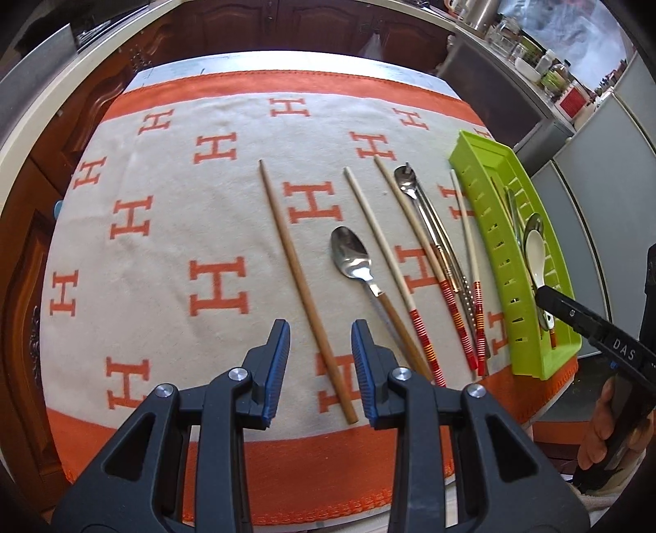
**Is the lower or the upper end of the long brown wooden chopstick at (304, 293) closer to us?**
the lower end

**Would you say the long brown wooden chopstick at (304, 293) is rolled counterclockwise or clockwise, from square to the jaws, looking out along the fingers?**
counterclockwise

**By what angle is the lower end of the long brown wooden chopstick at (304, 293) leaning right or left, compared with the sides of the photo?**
20 degrees right

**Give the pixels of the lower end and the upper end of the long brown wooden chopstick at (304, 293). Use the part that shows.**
(354, 423) and (260, 160)

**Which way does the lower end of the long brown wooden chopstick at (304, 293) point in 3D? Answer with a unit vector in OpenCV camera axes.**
[0.35, 0.90, -0.27]

